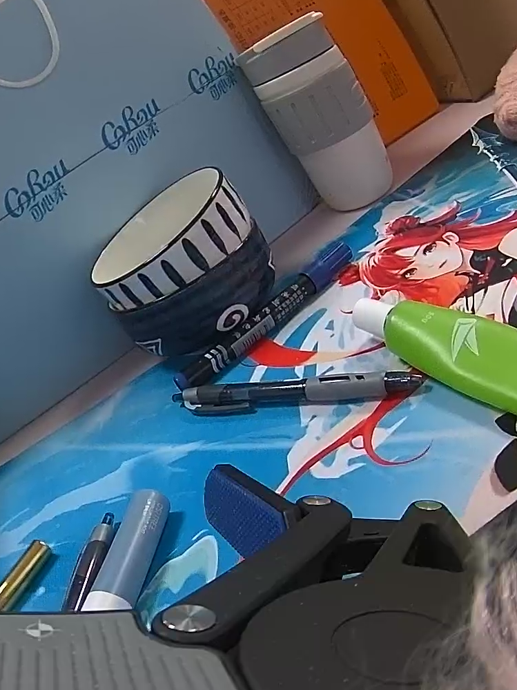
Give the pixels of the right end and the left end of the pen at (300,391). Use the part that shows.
(424,378) and (173,402)
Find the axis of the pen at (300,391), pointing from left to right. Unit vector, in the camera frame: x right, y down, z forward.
x=0.84, y=-0.13, z=-0.53
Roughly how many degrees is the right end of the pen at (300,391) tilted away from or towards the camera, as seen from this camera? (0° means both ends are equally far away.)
30° towards
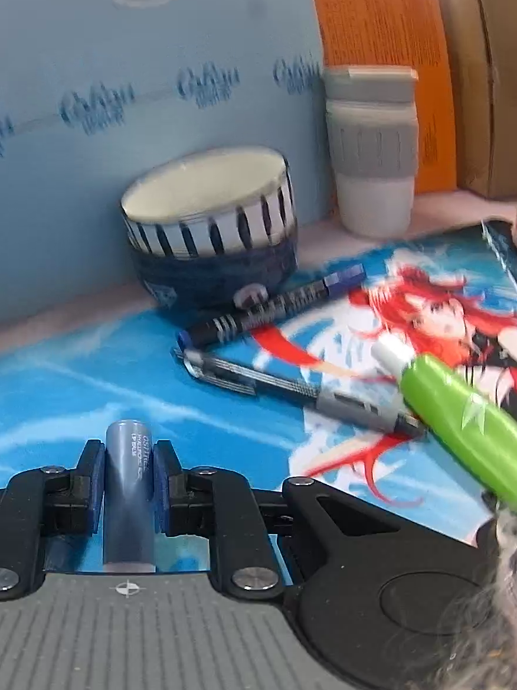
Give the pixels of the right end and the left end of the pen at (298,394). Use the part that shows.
(424,430) and (170,357)
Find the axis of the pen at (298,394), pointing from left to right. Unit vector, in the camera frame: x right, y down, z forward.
x=0.91, y=0.22, z=-0.35
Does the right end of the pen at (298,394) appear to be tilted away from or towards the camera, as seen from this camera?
Towards
